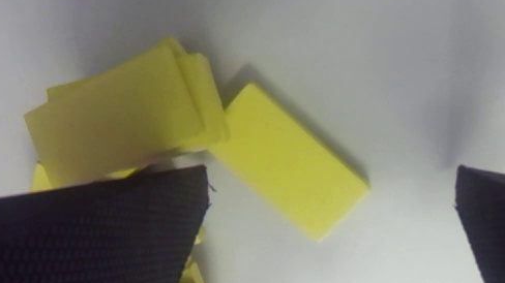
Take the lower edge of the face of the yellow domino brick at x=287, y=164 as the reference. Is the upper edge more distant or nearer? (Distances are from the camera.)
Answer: Nearer
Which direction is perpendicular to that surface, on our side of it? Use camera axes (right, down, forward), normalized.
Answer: x=-0.17, y=0.19, z=-0.97
